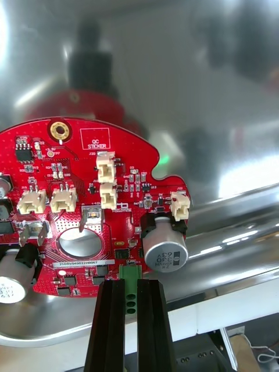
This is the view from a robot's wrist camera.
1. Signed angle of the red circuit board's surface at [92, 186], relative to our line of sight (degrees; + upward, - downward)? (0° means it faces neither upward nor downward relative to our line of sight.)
-28
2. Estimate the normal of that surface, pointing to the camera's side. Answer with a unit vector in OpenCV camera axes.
x=0.09, y=0.47, z=-0.88
